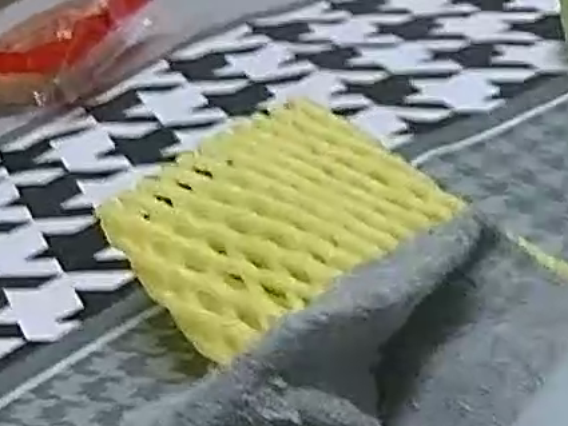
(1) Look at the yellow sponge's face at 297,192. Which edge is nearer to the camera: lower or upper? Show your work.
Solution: Normal (right, down, forward): [0.01, -0.64, -0.76]
Result: Lower.
